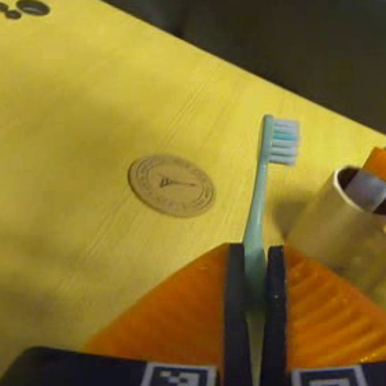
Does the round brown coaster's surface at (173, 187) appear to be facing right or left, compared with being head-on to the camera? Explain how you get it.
Normal (right, down, forward): (0.35, -0.63, -0.69)
Result: Right.
